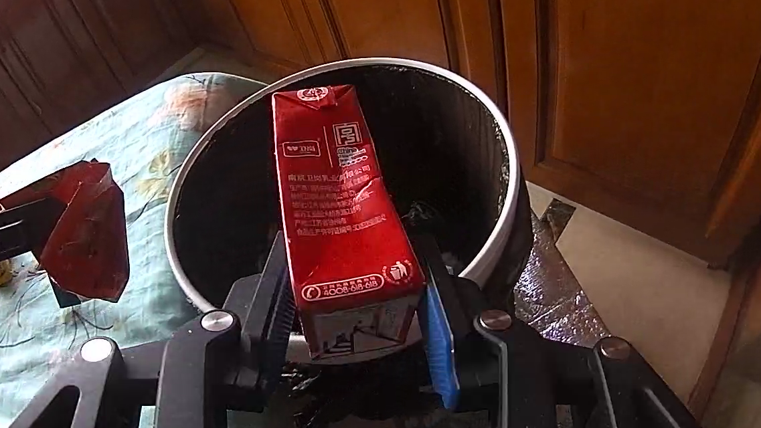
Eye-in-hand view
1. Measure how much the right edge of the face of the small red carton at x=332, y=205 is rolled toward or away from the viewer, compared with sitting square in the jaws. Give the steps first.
Normal (right, down, forward): x=0.06, y=-0.63, z=-0.78
Line between the fingertips: x=1.00, y=0.00, z=0.07
Result: away from the viewer by 1 deg
